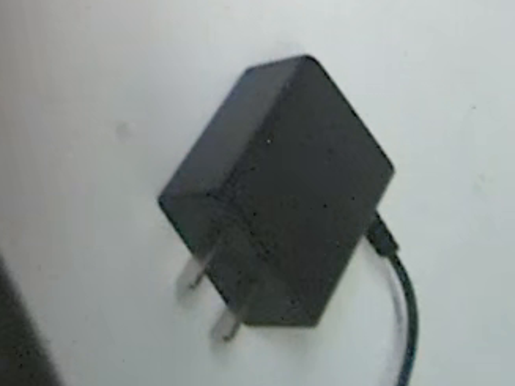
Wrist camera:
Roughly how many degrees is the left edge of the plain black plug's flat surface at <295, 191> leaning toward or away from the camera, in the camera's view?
Toward by 46°
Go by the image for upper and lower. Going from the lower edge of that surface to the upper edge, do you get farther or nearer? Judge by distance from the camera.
Farther
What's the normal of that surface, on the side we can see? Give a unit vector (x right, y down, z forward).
(0.69, -0.14, -0.71)
